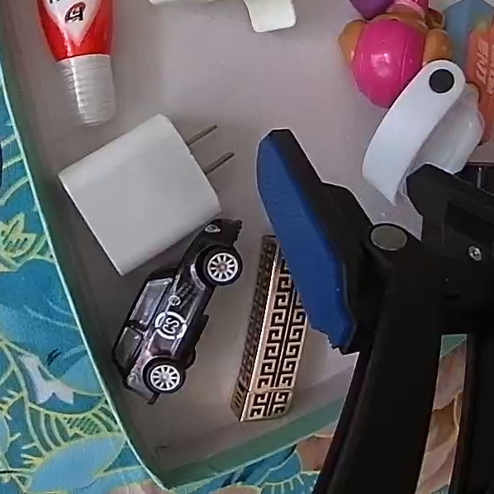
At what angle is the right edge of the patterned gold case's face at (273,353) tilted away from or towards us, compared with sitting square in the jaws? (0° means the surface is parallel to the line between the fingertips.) Away from us by 4 deg.
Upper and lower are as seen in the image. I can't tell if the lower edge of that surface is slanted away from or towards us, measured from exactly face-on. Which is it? Away from us.
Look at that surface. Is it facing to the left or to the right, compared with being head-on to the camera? To the right.
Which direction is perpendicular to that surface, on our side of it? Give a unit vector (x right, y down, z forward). (0.32, 0.18, -0.93)
